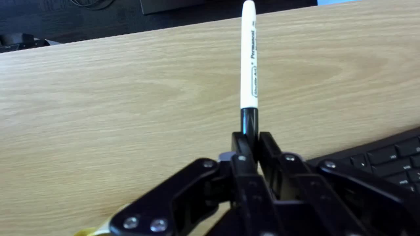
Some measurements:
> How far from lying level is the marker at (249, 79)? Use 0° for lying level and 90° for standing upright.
19 degrees
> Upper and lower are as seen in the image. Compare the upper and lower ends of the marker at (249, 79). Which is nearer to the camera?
lower
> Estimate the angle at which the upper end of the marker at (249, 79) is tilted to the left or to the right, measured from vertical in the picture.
left by 1 degree
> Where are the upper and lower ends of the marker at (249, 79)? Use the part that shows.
(248, 0) and (250, 151)
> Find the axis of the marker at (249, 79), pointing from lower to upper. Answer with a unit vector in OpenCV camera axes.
[0.02, -0.98, 0.18]
